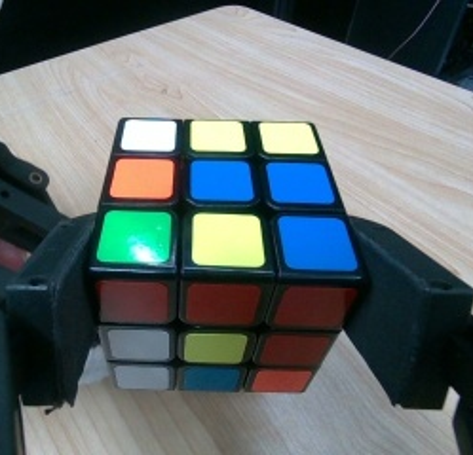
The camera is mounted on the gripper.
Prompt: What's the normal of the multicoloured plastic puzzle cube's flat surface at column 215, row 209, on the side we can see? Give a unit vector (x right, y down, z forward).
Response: (0.15, -0.62, -0.77)

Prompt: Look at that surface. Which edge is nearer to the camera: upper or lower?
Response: The lower edge

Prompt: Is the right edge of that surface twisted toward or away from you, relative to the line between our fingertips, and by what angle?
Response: 1° away from me

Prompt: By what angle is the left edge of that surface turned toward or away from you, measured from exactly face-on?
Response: 8° toward me

